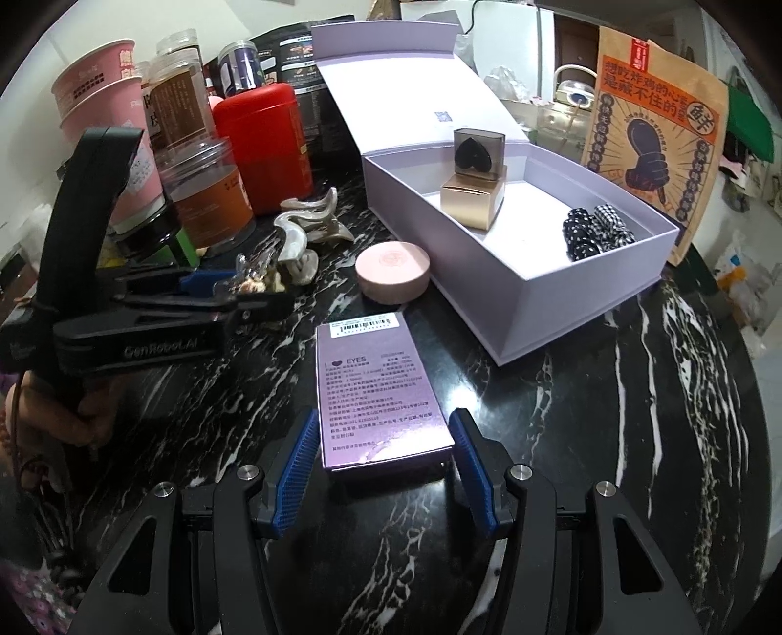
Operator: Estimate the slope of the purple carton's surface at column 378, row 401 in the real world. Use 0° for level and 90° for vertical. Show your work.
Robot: Normal (right, down, forward): [-0.04, -0.79, -0.62]
Up: [-0.07, -0.69, -0.72]
Result: 8°.
